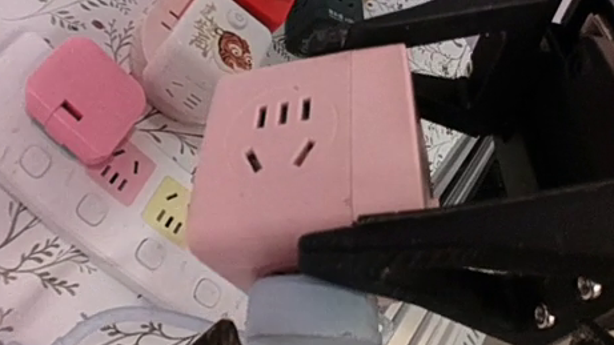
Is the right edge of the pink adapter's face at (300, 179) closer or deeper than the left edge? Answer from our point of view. closer
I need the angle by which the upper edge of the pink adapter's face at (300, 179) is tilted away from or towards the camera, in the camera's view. 34 degrees away from the camera
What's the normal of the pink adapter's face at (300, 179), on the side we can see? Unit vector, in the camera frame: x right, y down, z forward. (-0.29, -0.54, -0.79)
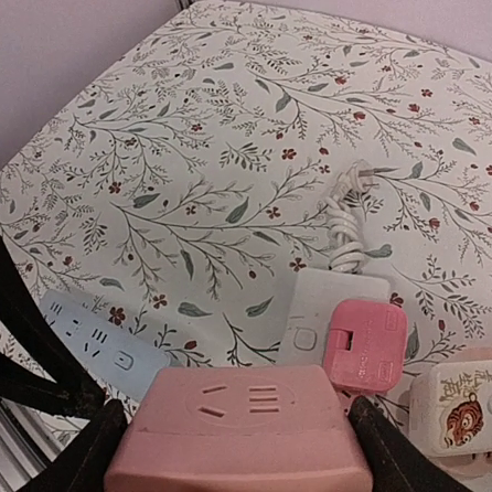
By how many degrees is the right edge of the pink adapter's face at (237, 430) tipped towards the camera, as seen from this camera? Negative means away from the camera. 1
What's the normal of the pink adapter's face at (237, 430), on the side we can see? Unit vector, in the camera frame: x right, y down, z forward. (-0.02, -0.99, -0.13)
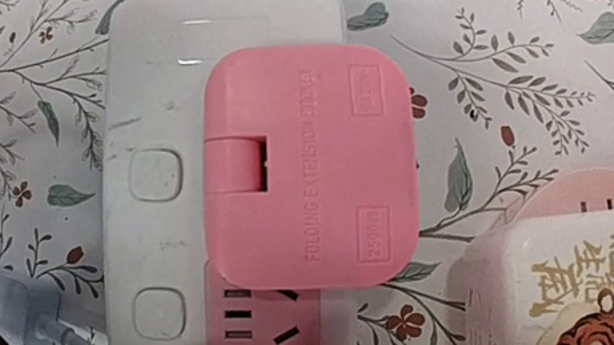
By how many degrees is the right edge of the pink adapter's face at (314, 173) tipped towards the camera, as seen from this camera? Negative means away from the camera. -2
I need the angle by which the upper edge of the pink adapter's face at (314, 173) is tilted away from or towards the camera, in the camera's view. 7 degrees away from the camera
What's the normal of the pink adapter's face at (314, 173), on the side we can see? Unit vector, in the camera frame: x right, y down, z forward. (0.02, -0.13, -0.99)
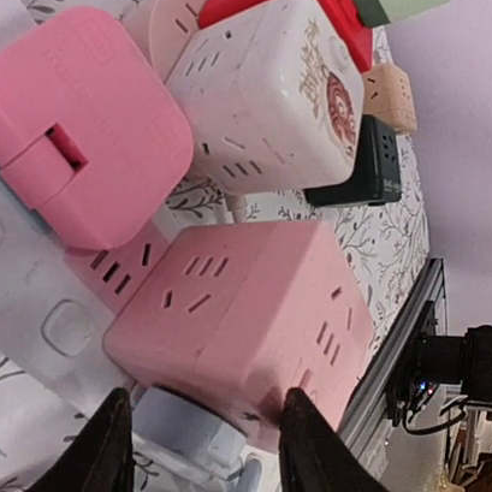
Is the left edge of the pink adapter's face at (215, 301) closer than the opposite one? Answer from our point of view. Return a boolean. false
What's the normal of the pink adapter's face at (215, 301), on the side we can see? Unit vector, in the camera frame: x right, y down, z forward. (-0.43, -0.67, -0.61)
